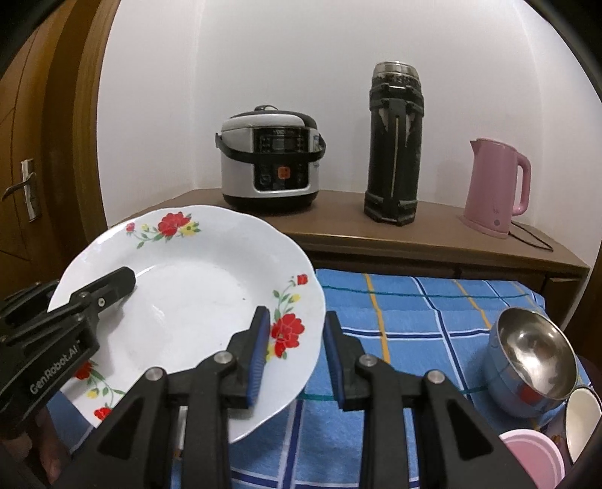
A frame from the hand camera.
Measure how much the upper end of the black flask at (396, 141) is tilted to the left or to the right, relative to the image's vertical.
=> right by 3 degrees
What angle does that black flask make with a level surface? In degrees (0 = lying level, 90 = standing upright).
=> 88 degrees
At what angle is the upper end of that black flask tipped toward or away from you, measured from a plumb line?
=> away by 2 degrees
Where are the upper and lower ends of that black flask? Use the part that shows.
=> (395, 61) and (387, 223)
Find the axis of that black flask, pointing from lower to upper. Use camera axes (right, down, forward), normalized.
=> x=0.02, y=-0.92, z=-0.39
